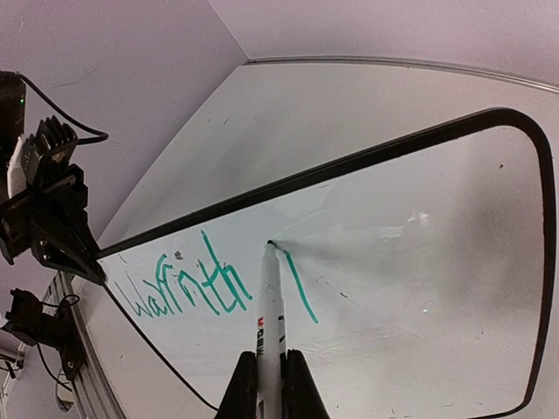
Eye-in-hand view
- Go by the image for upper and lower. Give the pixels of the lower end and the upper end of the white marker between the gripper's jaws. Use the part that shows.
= (269,418) and (271,241)
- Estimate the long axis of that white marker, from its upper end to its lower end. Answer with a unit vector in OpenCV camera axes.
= [0.02, 0.47, -0.88]
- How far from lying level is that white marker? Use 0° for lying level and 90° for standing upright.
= 23°
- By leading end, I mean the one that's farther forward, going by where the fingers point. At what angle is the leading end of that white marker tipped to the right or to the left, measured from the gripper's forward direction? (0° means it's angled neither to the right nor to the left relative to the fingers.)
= 0°
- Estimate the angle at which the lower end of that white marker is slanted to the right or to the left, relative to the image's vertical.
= 0°
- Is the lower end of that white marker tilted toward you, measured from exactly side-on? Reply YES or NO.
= YES
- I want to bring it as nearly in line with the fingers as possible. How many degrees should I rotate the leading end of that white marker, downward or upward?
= turn it down by 2°
